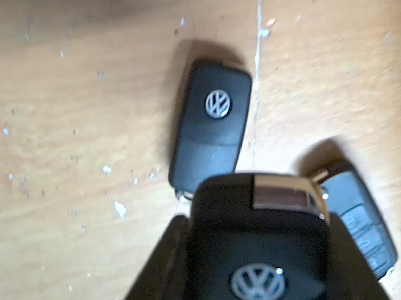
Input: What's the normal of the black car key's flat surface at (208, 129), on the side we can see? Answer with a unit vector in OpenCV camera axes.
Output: x=-0.05, y=0.35, z=-0.94
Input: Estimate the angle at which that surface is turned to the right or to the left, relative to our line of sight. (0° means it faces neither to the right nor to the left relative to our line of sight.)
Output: to the left by 1 deg
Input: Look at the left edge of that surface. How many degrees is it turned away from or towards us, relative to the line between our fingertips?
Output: towards us by 5 deg
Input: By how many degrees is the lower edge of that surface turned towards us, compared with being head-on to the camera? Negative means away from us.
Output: -18
